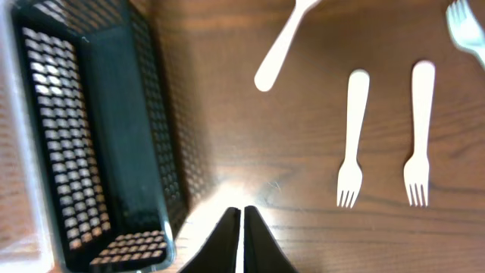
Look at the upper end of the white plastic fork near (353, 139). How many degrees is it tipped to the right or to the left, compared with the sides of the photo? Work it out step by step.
Ends: upper (359, 70); lower (346, 207)
Result: 5° right
